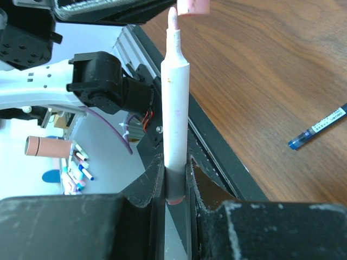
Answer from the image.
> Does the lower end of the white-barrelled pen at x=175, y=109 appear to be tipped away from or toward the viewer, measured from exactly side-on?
Away.
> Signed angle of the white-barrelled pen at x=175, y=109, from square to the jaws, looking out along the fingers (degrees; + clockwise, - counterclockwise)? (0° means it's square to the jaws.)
0
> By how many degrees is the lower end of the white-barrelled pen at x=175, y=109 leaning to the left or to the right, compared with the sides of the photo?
0 deg.
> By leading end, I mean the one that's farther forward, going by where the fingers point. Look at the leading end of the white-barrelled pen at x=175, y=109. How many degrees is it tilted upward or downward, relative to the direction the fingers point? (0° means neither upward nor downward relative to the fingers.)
70 deg up.
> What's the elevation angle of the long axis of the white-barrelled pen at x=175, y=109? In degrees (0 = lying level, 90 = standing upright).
29 deg.
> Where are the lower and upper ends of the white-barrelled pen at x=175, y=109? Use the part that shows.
x=175, y=203 and x=174, y=7
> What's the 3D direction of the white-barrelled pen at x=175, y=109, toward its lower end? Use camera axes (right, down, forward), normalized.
[0.01, 0.87, 0.49]
